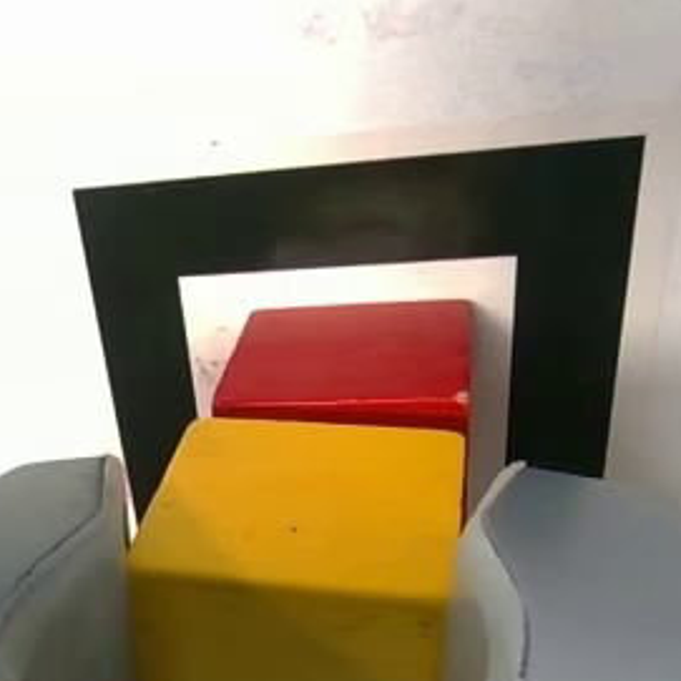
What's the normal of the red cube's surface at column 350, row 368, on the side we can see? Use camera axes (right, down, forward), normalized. (-0.06, -0.91, -0.41)
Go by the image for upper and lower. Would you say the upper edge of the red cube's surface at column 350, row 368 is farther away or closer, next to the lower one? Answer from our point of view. farther away
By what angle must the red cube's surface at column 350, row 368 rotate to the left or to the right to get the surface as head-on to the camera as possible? turn it to the right by 7°
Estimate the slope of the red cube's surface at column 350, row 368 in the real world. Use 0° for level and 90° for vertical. 90°
